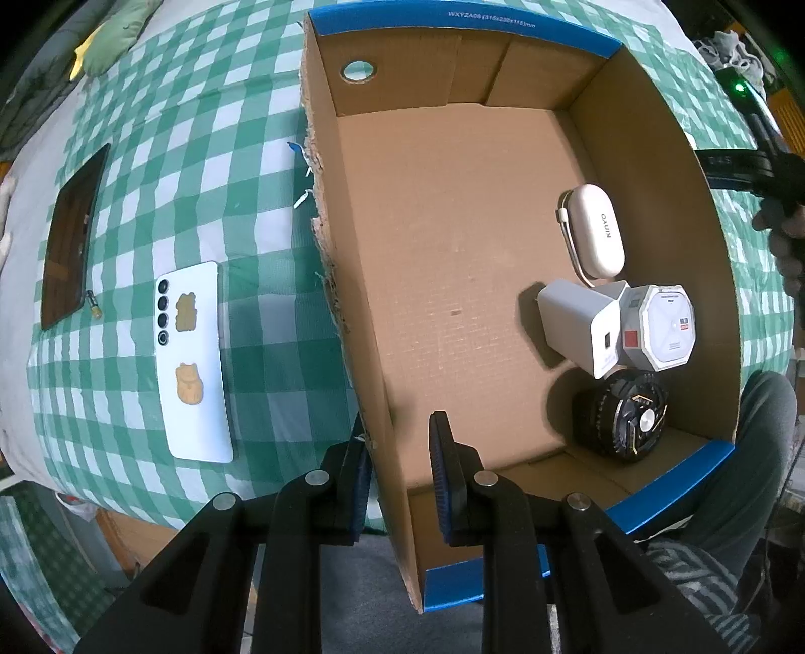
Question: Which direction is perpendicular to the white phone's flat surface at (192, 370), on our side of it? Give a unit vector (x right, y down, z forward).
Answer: [0.00, -0.06, -1.00]

